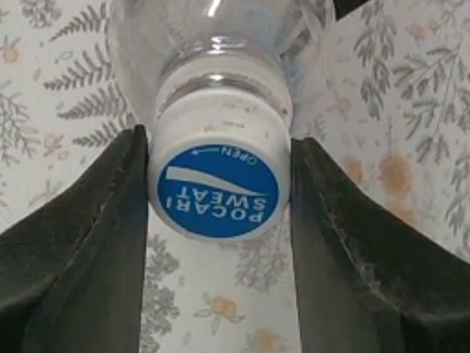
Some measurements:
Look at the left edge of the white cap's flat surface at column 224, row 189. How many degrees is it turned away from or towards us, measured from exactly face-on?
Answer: away by 1 degree
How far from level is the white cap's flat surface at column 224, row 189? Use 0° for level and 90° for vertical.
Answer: 52 degrees
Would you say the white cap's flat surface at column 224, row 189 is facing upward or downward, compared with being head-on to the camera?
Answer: down
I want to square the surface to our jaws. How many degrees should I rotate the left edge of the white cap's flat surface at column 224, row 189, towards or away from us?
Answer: 0 degrees
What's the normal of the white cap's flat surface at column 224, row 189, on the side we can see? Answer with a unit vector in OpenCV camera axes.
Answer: x=0.00, y=0.61, z=-0.79
